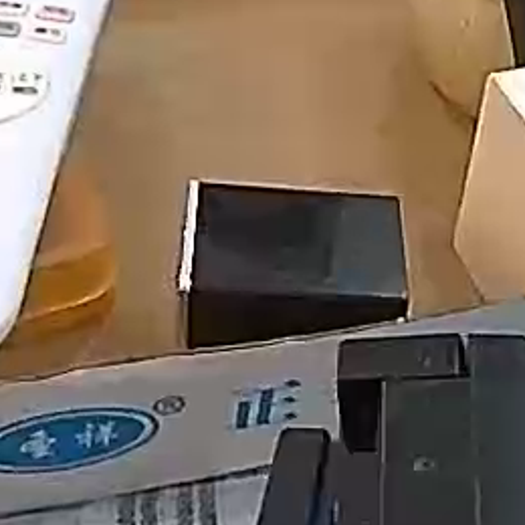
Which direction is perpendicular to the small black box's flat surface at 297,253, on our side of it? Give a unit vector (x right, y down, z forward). (0.07, -0.70, -0.71)
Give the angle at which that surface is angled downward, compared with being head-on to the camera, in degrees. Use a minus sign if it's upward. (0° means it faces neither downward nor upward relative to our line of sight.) -45
